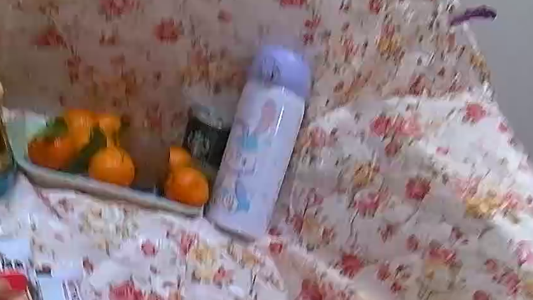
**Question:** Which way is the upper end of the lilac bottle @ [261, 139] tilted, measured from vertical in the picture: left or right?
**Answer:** right

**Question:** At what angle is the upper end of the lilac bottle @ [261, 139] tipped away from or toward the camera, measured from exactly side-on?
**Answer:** 5° away

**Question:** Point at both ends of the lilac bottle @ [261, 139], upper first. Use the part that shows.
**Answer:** [288, 48] and [230, 231]

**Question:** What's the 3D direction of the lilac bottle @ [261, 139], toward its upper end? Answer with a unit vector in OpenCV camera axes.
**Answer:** [0.34, -0.94, 0.07]

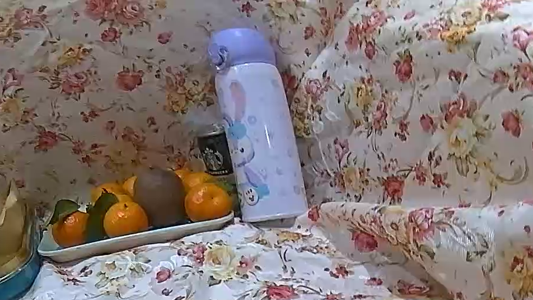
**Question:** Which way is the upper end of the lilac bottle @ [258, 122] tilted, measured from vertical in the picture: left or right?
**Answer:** left

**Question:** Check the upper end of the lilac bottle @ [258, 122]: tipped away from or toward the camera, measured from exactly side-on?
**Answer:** away

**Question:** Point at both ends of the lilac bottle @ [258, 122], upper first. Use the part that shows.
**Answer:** [234, 28] and [278, 219]

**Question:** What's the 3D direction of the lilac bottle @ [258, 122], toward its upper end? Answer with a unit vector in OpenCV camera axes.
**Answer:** [-0.18, -0.98, 0.12]

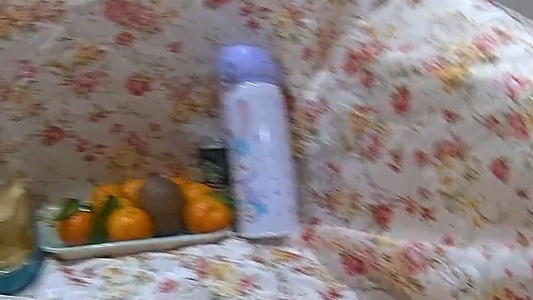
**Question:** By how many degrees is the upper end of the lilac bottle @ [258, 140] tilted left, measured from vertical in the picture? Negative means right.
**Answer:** 6

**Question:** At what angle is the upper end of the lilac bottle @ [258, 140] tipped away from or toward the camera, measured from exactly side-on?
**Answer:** 9° away

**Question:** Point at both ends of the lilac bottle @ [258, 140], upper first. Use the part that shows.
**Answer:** [245, 44] and [265, 238]

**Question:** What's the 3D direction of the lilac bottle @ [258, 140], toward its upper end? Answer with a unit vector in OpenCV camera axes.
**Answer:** [-0.07, -0.99, 0.12]

